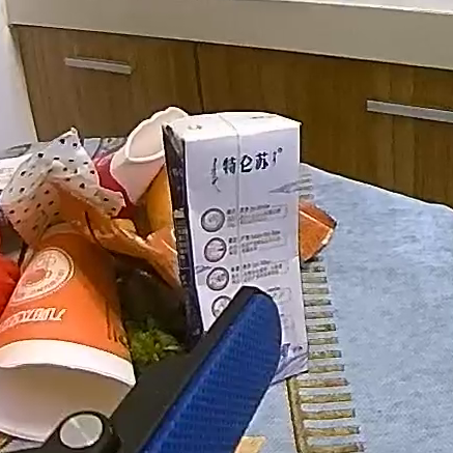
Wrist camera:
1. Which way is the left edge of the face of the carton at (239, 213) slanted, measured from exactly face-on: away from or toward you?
Toward me
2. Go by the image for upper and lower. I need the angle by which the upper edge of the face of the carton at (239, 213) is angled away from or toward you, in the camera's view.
Toward me by 27°
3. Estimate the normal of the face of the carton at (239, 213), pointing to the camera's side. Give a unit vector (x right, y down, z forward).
(0.34, 0.43, -0.84)
